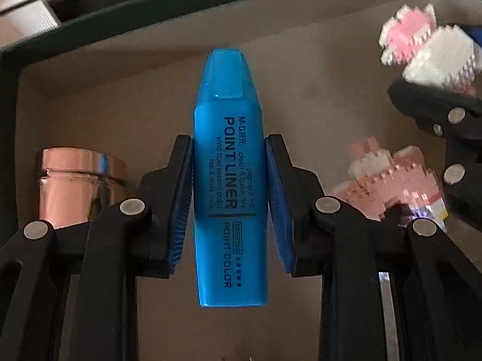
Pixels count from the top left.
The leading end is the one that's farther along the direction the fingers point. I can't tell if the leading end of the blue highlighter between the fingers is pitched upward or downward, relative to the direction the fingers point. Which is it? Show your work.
Ends: upper (222, 48); lower (238, 307)
Axis, lower to upper (right, down, forward): x=-0.07, y=-0.99, z=0.15
Fingers: x=-0.05, y=-0.59, z=0.80
Result: Up.

